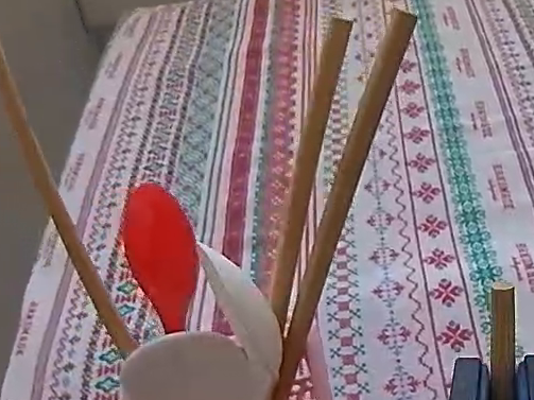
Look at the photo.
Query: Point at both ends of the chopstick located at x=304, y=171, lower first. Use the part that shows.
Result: x=274, y=327 and x=342, y=17
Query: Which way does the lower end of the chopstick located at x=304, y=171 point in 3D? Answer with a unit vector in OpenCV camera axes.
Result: [-0.19, 0.96, 0.22]
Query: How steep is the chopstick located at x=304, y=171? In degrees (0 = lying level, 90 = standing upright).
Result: 51 degrees
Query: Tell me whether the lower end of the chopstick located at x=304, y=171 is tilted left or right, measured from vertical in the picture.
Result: Left
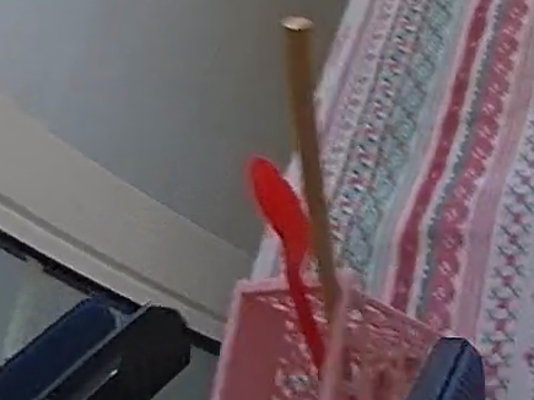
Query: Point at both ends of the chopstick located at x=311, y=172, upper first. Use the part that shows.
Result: x=293, y=17 and x=338, y=326
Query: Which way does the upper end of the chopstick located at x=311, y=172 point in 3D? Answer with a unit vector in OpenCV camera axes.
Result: [-0.16, -0.80, -0.58]
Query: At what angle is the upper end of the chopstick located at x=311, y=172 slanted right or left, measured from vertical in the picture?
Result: 8 degrees left
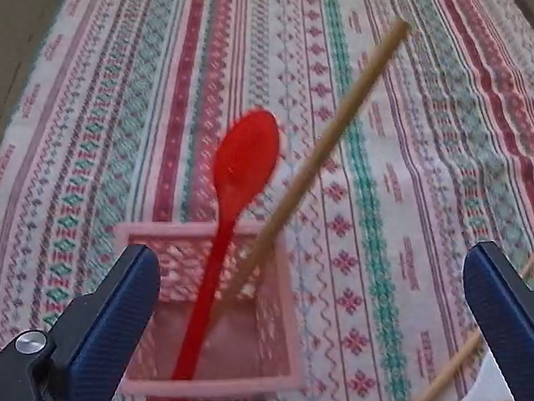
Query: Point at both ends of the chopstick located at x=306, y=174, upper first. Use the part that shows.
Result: x=404, y=20 and x=207, y=327
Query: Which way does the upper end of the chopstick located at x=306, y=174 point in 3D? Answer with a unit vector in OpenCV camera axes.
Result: [0.49, -0.79, -0.36]
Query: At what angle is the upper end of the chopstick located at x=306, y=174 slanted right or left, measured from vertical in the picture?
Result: 33 degrees right
